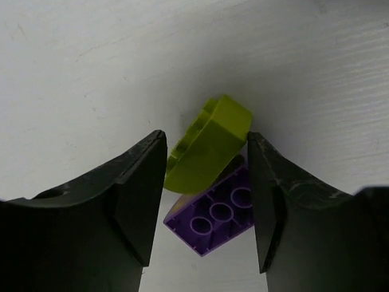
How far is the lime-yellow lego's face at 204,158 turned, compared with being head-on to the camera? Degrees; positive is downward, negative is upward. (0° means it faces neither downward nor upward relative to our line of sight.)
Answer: 27
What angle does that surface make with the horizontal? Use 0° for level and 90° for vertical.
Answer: 5°
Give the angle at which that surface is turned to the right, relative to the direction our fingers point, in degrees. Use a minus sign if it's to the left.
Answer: -13
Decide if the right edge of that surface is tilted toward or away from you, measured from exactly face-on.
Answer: toward me
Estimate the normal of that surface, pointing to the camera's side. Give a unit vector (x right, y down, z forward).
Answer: x=-0.27, y=0.41, z=-0.87
